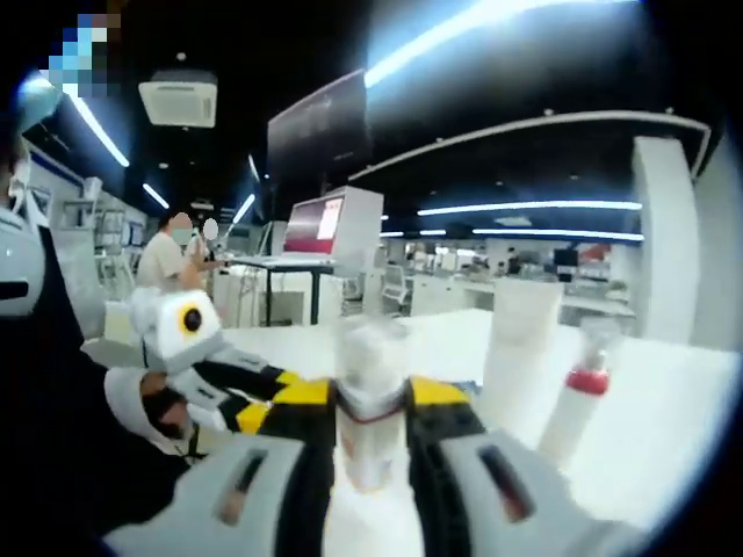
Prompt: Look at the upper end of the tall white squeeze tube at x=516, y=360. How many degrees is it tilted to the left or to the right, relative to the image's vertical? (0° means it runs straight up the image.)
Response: 13° right.

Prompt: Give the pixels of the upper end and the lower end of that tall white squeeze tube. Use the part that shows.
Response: x=528, y=279 and x=492, y=439

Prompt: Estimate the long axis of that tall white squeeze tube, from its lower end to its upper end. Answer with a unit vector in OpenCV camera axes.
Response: (0.06, -1.00, -0.06)

